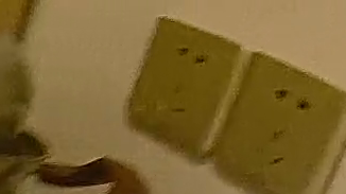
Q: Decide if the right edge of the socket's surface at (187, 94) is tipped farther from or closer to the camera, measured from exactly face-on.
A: Closer
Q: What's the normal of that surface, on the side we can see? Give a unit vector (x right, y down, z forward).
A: (-0.64, -0.25, -0.73)
